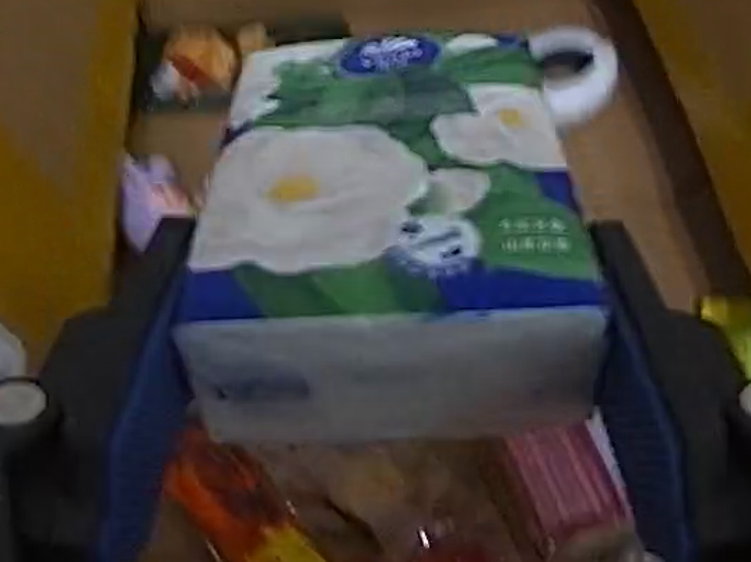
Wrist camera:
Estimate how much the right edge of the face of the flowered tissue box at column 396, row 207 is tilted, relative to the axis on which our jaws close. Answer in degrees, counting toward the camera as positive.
4
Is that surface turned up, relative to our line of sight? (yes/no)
Yes.
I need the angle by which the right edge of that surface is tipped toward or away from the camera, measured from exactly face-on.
5° toward.
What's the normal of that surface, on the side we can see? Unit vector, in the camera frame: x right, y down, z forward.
(-0.07, -0.70, -0.71)
